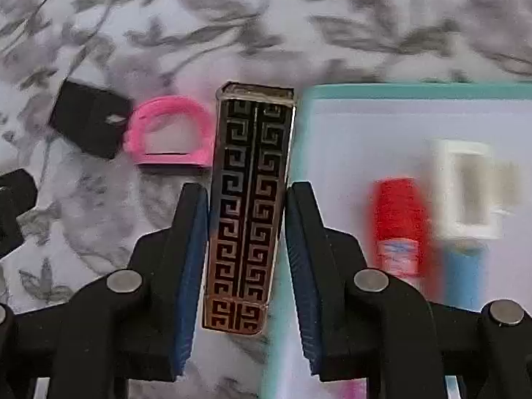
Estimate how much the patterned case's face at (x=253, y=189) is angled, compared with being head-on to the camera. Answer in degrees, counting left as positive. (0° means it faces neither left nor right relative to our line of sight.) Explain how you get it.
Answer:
Normal (right, down, forward): [-0.02, 0.33, -0.94]
Result: 3
